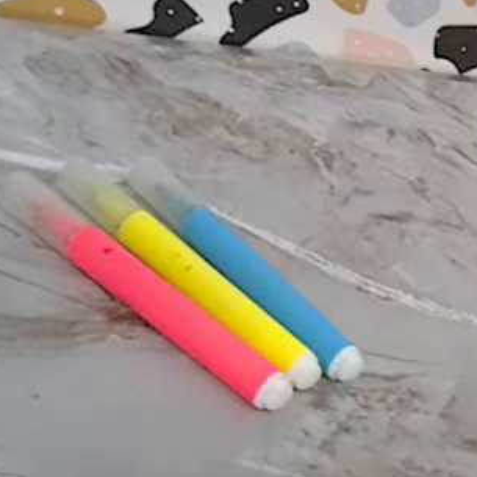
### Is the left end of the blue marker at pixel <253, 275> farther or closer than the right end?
farther

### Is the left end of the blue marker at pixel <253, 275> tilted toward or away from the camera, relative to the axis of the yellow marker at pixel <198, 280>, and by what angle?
away by 4°

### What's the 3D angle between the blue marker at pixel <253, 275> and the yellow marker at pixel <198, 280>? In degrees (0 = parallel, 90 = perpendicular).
4°

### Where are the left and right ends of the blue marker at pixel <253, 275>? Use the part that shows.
<133, 166> and <361, 372>

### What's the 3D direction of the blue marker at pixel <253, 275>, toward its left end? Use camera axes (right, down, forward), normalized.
[-0.56, -0.52, 0.65]

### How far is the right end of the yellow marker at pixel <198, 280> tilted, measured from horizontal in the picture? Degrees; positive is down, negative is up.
40

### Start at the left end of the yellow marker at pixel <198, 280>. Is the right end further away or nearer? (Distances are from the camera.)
nearer

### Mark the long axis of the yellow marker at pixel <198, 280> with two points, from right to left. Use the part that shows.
<318, 380> and <62, 167>

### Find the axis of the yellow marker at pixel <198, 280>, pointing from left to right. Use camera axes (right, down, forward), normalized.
[0.61, 0.52, -0.60]

